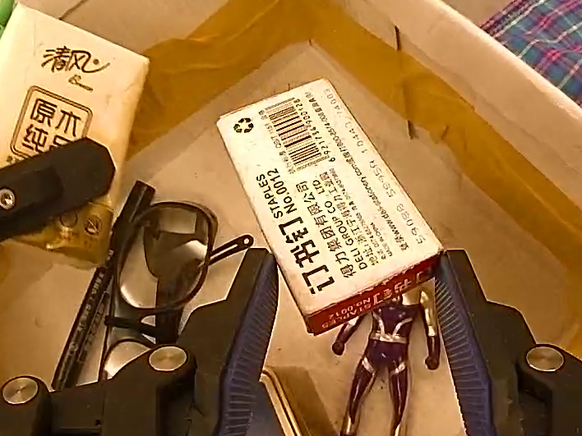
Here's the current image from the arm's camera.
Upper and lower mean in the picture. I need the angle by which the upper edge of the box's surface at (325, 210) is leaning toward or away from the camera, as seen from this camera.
Away by 31°

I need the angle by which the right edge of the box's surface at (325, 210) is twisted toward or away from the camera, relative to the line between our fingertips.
Toward by 3°

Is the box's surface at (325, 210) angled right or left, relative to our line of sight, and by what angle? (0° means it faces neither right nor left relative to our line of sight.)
Left by 6°

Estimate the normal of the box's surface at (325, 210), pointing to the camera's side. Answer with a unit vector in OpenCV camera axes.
x=-0.15, y=-0.50, z=-0.85

